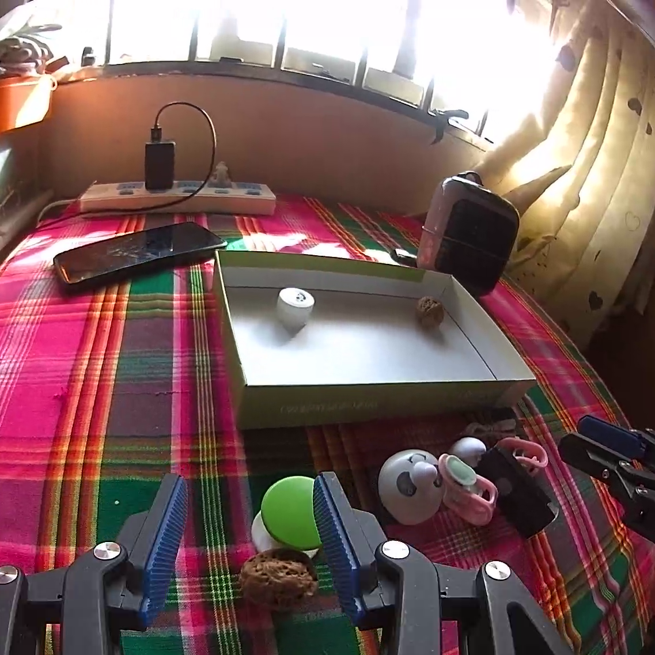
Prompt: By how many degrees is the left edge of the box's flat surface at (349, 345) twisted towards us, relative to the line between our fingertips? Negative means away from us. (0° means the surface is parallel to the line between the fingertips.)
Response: 7

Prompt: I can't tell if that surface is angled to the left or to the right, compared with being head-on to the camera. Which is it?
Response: Right

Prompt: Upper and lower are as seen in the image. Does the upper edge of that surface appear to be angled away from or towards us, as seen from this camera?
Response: Away

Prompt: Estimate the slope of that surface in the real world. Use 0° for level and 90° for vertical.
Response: 2°

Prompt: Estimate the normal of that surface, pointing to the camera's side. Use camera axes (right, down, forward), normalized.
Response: (0.28, -0.76, -0.58)

